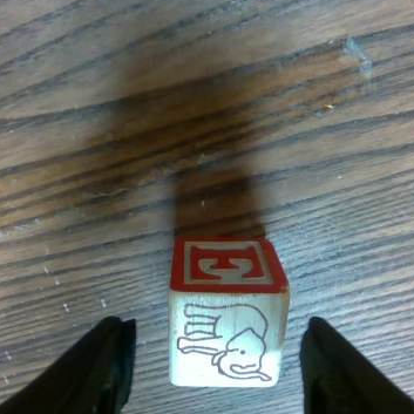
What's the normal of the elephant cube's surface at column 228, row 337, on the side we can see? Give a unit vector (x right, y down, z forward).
(-0.02, 0.25, -0.97)
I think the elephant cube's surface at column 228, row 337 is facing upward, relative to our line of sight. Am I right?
No
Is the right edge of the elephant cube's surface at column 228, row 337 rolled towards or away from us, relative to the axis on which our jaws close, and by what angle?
1° towards
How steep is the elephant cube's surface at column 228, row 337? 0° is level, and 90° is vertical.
8°
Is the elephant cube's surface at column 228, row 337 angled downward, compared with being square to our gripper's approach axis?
No
